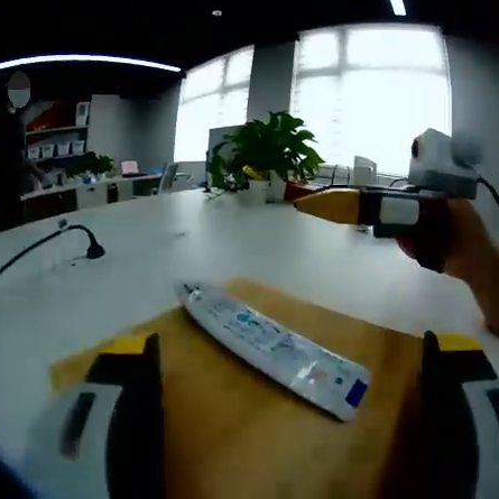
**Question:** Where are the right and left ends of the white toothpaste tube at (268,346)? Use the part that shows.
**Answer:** (365,398) and (180,281)

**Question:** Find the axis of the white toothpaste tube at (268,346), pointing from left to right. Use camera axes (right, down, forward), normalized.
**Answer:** [0.73, 0.35, -0.59]

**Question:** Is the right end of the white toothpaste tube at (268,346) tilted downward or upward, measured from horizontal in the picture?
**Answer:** downward

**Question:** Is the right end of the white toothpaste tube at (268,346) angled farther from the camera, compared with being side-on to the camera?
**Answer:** no

